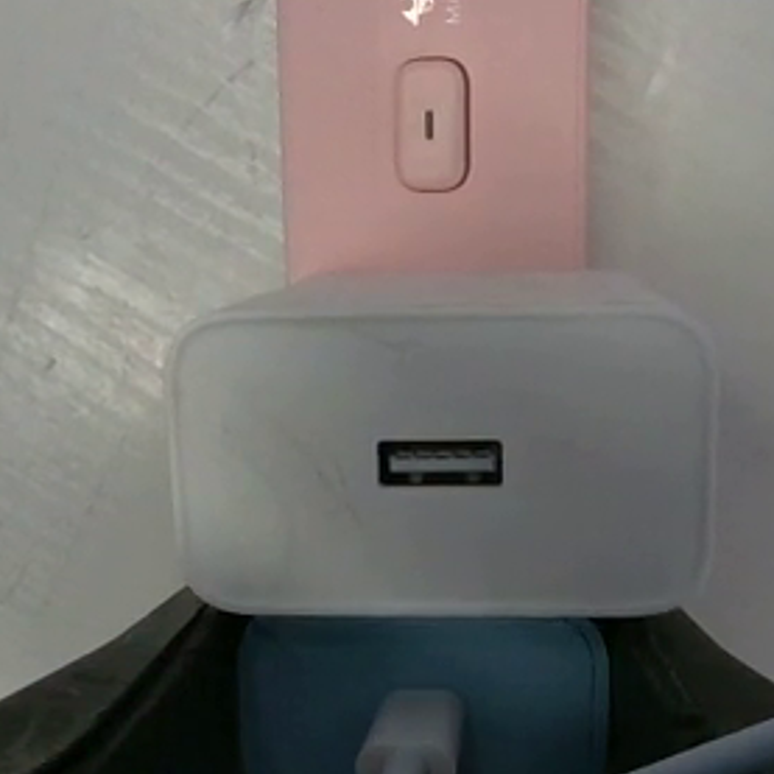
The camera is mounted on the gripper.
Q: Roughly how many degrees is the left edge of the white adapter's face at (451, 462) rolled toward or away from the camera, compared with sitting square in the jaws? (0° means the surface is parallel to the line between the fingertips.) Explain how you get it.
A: Normal (right, down, forward): [-0.12, 0.14, -0.98]
Line between the fingertips: [1.00, 0.00, -0.08]
Result: Away from the camera by 2°.
